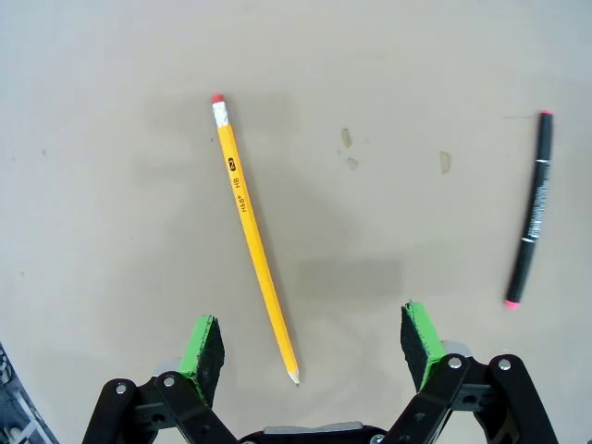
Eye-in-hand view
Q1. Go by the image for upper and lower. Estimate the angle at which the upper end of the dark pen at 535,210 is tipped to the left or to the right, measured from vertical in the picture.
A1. 11° to the right.

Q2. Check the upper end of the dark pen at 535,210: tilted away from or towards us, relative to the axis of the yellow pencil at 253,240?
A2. Away from us.

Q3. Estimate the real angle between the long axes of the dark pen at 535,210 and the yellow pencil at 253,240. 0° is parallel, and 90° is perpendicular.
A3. 21°.

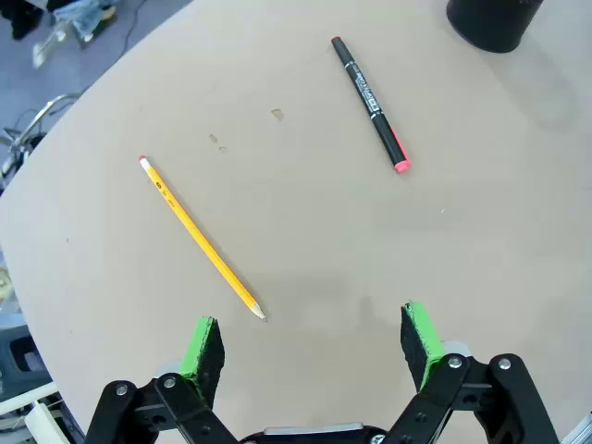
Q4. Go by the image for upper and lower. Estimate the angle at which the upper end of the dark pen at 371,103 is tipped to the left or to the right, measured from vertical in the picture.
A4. 28° to the left.

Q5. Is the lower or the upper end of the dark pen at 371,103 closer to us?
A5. The lower end.

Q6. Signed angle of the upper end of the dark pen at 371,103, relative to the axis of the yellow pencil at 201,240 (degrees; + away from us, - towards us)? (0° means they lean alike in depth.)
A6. 7

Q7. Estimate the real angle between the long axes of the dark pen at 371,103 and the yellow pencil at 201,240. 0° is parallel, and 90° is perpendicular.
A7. 20°.

